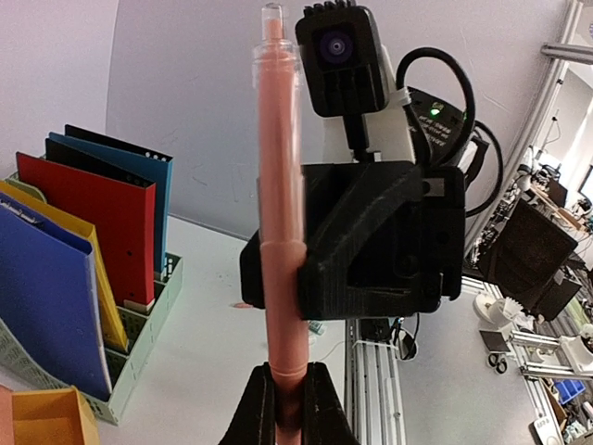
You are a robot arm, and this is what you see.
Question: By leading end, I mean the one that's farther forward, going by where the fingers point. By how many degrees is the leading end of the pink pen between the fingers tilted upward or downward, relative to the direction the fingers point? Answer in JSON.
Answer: {"direction": "up", "degrees": 75}

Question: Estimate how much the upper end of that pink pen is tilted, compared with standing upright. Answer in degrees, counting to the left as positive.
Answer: 21

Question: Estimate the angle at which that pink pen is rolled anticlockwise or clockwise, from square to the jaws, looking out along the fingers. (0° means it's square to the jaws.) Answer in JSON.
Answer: {"direction": "anticlockwise", "degrees": 2}

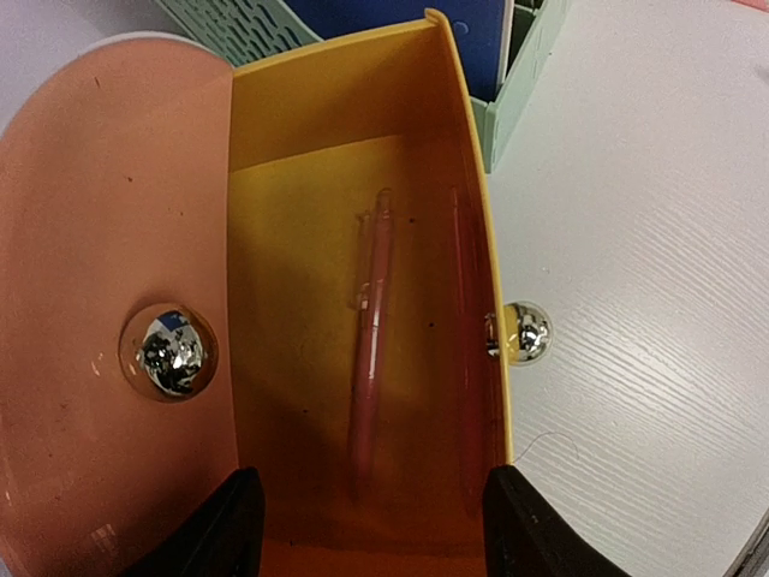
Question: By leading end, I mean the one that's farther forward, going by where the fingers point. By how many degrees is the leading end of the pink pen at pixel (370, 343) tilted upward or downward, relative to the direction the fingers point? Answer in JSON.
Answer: {"direction": "up", "degrees": 60}

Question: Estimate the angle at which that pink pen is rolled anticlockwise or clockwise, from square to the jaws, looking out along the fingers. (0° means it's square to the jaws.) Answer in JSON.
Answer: {"direction": "clockwise", "degrees": 7}

